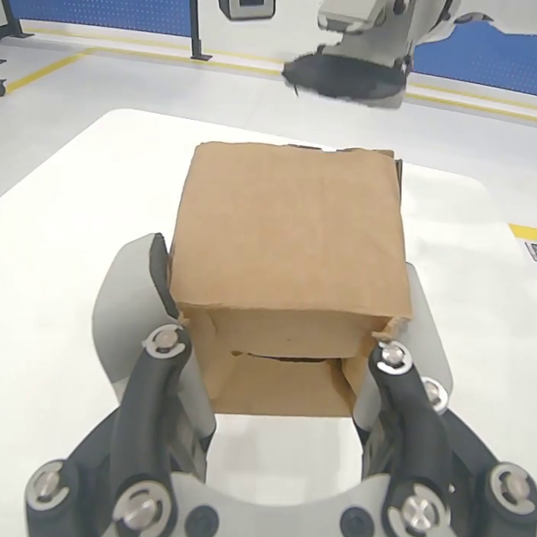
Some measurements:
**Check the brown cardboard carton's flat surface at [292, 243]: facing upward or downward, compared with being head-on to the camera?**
up

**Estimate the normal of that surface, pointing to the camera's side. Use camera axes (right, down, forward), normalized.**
x=0.04, y=-0.58, z=-0.81

